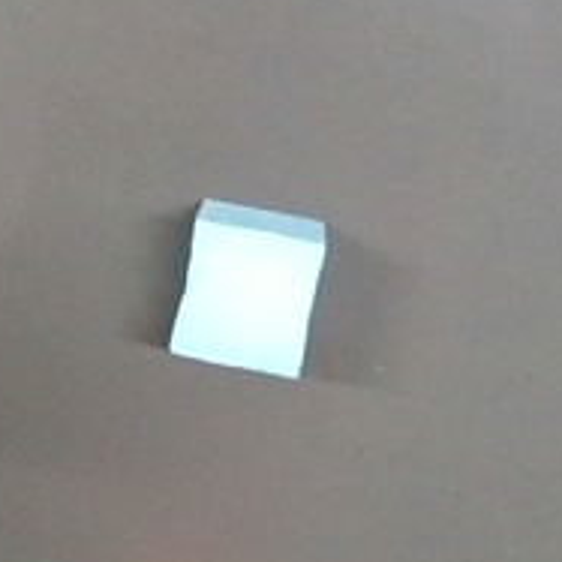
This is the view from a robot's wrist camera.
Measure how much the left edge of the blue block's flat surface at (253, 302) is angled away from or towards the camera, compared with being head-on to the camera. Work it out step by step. Normal (right, down, forward): (0.02, 0.24, -0.97)
Result: 0 degrees
